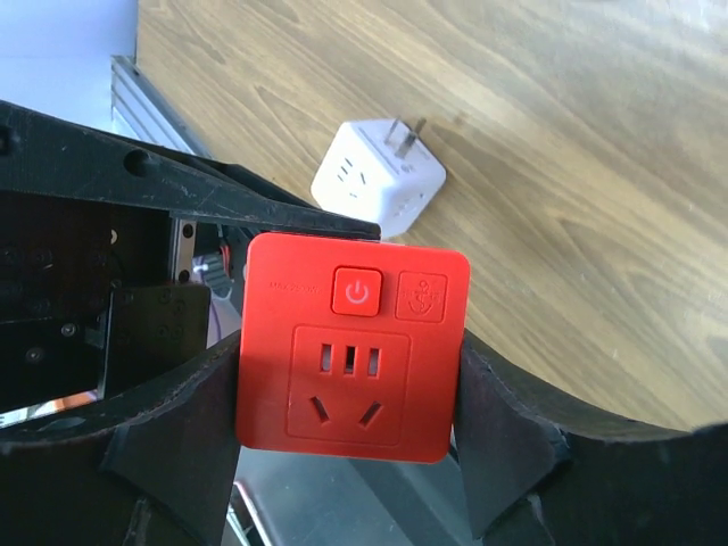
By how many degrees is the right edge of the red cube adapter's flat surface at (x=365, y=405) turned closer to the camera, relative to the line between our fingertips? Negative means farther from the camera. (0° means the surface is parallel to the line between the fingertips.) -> -1
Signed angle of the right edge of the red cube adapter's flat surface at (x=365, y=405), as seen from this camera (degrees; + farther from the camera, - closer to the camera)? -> 0
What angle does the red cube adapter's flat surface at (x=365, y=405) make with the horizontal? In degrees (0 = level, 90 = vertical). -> 47°
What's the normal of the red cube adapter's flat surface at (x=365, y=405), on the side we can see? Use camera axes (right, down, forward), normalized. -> (0.00, 0.04, -1.00)
